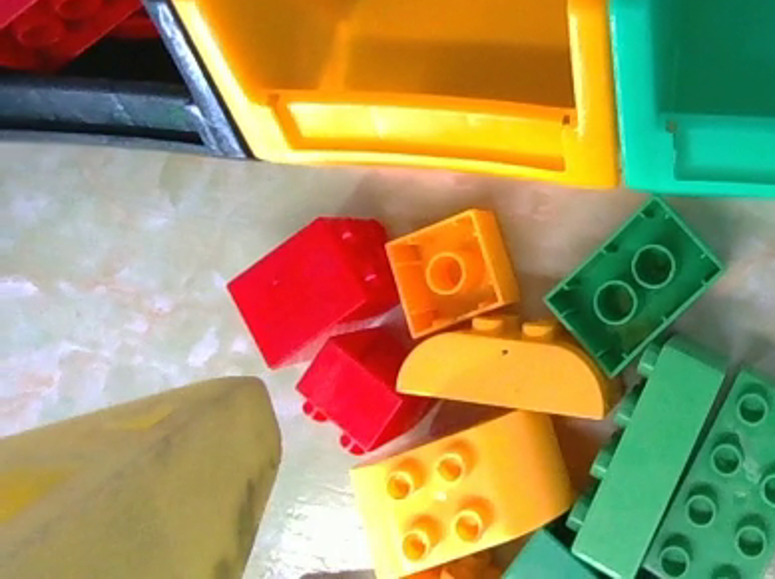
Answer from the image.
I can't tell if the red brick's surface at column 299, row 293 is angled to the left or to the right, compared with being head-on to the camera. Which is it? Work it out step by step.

Normal (right, down, forward): x=-0.45, y=0.03, z=-0.89
Result: left

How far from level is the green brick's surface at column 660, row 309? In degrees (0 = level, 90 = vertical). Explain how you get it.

Normal (right, down, forward): x=-0.41, y=-0.03, z=-0.91
Up: x=-0.44, y=0.06, z=-0.90
Result: 5°

